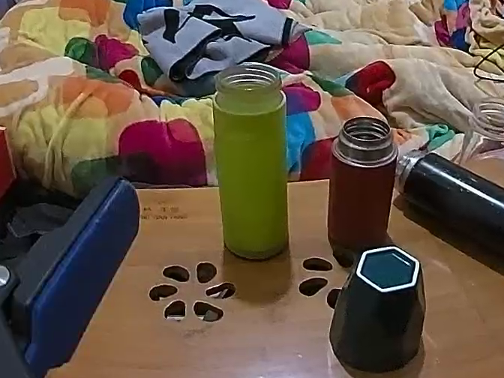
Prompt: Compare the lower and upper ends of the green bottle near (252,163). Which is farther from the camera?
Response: Lower.

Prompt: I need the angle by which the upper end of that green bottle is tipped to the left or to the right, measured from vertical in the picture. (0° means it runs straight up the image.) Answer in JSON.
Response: {"direction": "left", "degrees": 2}

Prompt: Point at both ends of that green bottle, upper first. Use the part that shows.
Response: (250,64) and (257,260)

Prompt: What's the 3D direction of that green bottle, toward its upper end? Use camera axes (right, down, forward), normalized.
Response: (-0.03, -0.81, -0.58)

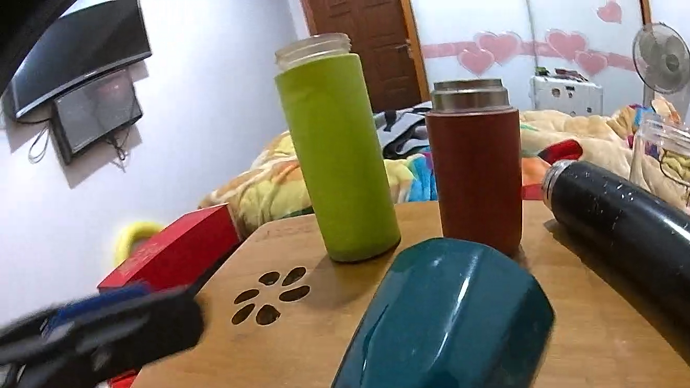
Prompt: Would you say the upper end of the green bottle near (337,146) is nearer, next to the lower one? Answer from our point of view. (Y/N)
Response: Y

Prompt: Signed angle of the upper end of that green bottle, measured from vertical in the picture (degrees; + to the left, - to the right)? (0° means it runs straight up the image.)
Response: 16

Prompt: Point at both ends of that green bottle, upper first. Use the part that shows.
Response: (306,38) and (371,259)

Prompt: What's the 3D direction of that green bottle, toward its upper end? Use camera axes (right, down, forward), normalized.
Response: (-0.29, -0.91, -0.29)

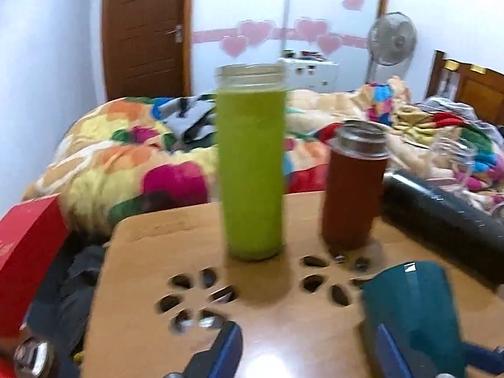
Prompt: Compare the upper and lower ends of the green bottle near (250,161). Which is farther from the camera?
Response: Lower.

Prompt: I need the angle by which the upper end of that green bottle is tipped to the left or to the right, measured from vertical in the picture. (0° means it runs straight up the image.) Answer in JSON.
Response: {"direction": "left", "degrees": 1}

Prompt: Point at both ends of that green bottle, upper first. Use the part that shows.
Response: (251,64) and (255,260)

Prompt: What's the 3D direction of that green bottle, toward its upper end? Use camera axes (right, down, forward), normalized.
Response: (-0.04, -0.88, -0.48)

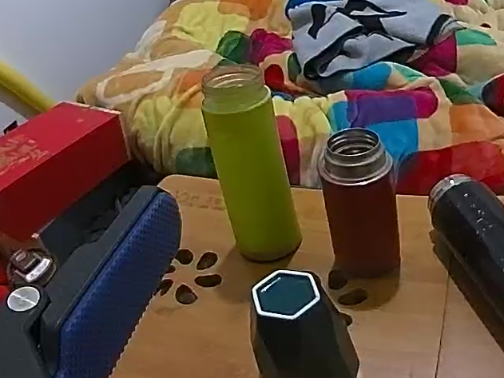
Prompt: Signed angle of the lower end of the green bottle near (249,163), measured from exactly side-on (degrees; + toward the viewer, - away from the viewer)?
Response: -30

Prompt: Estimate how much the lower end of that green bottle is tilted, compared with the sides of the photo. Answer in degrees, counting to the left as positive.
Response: -14

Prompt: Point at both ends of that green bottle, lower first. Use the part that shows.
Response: (275,259) and (226,65)

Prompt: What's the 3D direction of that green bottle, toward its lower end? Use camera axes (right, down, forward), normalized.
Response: (0.21, 0.82, 0.53)

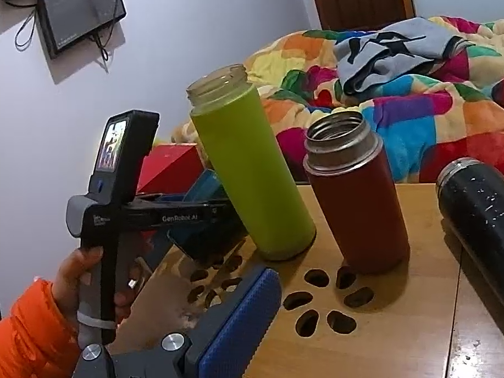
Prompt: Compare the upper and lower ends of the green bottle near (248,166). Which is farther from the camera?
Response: Lower.

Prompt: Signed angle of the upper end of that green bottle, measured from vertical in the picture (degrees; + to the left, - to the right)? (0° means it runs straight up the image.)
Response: 25

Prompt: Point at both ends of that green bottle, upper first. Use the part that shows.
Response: (210,73) and (295,255)

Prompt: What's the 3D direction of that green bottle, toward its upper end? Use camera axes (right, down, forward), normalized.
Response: (-0.41, -0.79, -0.45)

